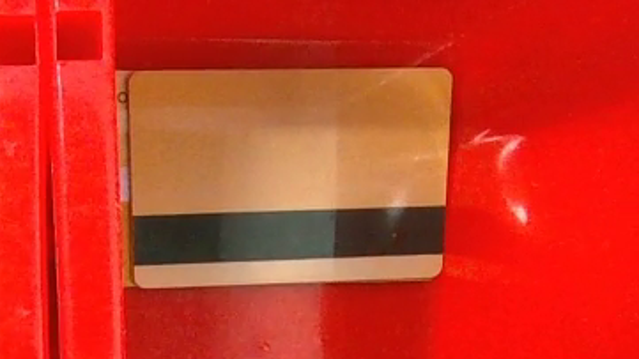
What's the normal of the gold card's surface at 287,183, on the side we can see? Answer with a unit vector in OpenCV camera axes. x=0.37, y=-0.16, z=-0.91
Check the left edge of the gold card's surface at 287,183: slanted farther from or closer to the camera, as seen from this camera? Closer to the camera.
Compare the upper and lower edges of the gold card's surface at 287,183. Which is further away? The upper edge.
